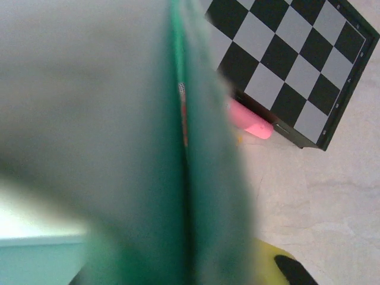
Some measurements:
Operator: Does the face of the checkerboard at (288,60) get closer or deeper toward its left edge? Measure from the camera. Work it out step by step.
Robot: Normal (right, down, forward): (0.31, 0.05, -0.95)
Result: Closer
